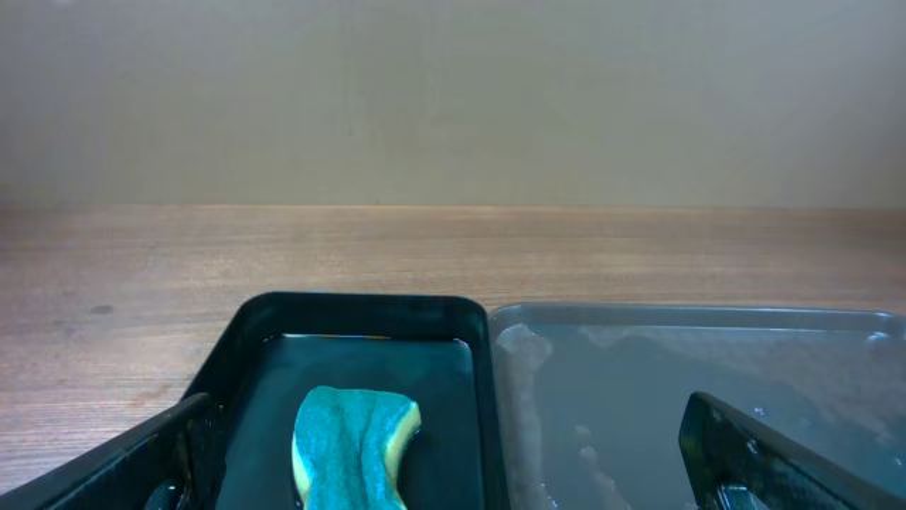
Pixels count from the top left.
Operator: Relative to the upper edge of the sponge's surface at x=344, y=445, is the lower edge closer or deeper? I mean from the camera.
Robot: Closer
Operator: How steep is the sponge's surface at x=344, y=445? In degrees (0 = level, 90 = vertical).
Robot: 2°
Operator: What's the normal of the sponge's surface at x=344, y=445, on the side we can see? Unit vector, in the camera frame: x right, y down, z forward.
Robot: (0.04, -0.86, -0.52)
